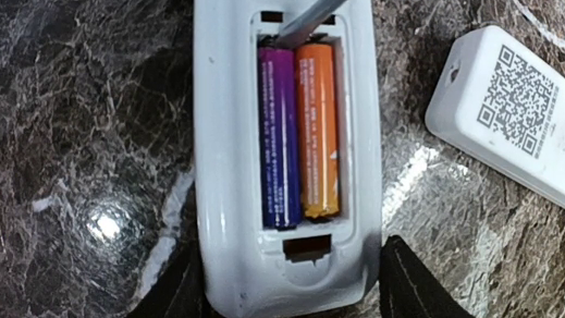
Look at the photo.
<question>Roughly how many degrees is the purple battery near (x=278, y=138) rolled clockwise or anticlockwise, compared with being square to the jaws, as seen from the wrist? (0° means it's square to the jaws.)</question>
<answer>Anticlockwise by 2°</answer>
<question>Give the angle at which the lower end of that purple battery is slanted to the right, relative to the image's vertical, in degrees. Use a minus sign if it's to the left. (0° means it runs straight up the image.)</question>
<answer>2</answer>
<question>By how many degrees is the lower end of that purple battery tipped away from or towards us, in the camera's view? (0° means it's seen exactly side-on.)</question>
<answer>Away from us by 3°</answer>
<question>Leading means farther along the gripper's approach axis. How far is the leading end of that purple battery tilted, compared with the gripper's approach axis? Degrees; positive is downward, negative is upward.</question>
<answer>-57</answer>
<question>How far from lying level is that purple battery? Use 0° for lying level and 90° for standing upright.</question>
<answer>1°</answer>
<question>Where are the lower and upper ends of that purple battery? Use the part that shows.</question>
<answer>(x=282, y=228) and (x=275, y=47)</answer>
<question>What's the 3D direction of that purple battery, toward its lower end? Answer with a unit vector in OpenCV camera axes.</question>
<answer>[0.04, 0.99, 0.11]</answer>
